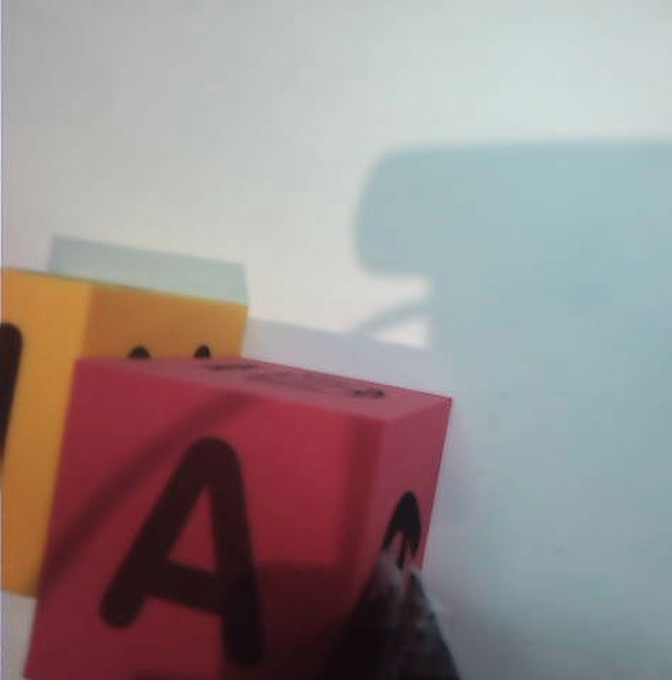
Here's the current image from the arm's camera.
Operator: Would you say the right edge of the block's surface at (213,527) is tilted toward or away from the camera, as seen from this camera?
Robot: Toward the camera
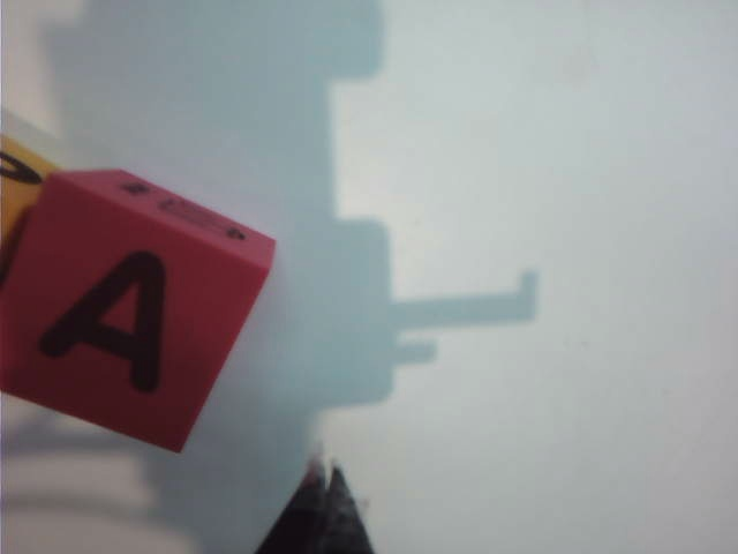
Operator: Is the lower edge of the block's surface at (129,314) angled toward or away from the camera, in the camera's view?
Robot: Away from the camera
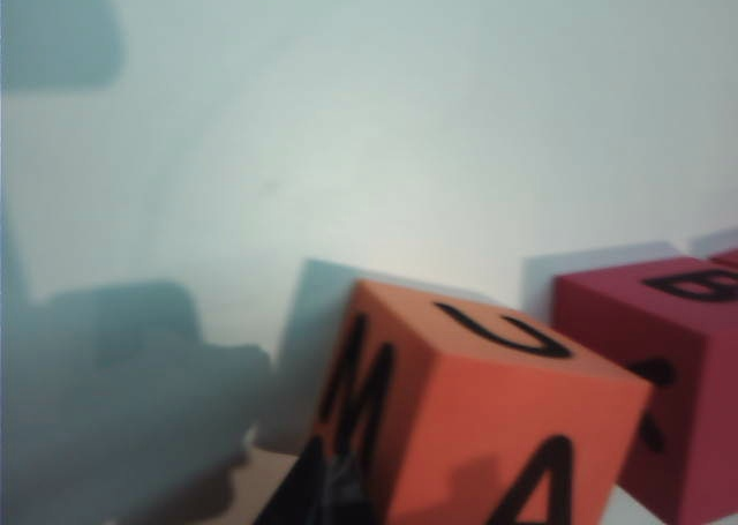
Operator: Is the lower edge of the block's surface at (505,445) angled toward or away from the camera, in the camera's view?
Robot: Away from the camera
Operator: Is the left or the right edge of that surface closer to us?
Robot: The left edge
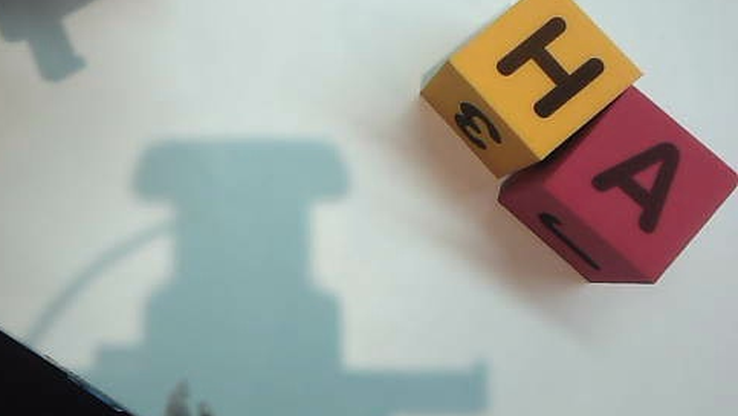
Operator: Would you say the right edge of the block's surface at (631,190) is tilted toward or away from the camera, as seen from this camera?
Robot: Away from the camera
